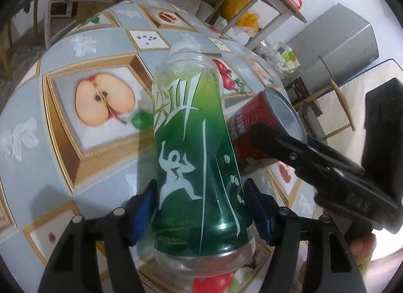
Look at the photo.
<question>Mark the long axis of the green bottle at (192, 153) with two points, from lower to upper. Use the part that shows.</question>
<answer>(204, 257) and (184, 48)</answer>
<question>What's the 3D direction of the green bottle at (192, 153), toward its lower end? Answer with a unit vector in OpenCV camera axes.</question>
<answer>x=0.11, y=0.92, z=-0.37</answer>
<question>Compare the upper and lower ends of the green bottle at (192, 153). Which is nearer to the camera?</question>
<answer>The lower end.</answer>
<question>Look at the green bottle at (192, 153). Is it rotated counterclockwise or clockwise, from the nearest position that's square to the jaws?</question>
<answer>Counterclockwise.</answer>
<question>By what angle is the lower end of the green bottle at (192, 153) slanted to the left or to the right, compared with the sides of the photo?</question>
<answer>6 degrees to the right.</answer>
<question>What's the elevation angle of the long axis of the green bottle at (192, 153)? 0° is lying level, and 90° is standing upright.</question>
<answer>0 degrees.</answer>
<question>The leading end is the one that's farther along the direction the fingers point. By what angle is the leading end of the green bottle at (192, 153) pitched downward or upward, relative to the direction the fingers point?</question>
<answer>51 degrees upward.</answer>
